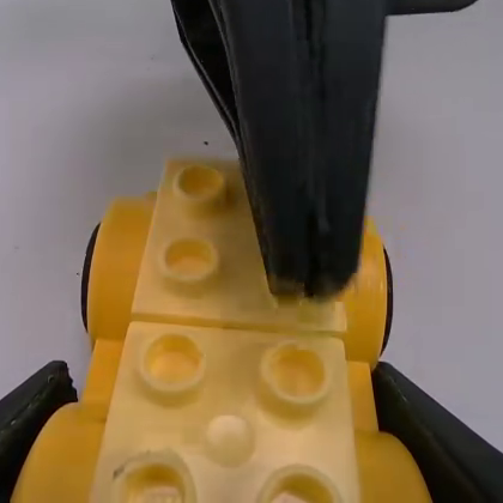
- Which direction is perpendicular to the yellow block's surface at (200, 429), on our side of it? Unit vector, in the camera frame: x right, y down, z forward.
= [0.09, -0.50, -0.86]
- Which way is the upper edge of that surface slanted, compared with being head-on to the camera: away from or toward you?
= Away
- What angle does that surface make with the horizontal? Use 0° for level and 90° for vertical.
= 6°
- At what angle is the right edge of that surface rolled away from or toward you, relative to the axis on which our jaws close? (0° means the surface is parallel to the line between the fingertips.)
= 2° away
